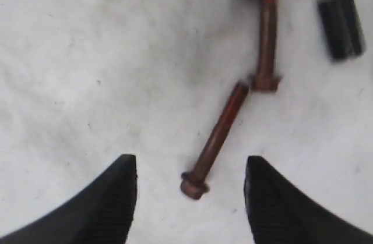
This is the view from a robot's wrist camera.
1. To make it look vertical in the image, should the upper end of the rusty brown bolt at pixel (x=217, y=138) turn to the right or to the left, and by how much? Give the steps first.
Ends: upper (x=244, y=83); lower (x=188, y=196)
Result: Turn it left by 26 deg
